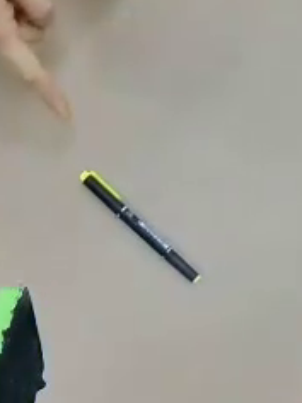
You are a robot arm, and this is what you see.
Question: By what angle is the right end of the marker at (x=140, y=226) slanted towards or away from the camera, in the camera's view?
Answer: towards the camera by 7°

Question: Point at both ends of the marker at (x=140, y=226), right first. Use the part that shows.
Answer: (x=197, y=280) and (x=83, y=172)

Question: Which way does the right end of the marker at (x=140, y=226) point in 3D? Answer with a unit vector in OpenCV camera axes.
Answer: x=0.72, y=0.68, z=-0.13

